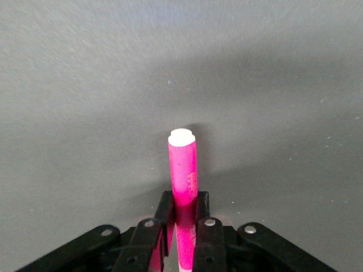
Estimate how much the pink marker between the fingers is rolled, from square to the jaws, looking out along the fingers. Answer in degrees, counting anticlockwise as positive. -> 0
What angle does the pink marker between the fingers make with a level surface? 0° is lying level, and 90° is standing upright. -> 0 degrees
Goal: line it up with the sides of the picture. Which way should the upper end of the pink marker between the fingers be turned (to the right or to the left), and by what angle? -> Turn it 2 degrees right
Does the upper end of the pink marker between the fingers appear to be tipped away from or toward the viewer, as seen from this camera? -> Toward
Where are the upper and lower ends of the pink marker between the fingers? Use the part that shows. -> [181, 128] and [187, 271]
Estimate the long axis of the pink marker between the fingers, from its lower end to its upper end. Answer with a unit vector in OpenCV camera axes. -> [-0.04, -0.93, -0.35]
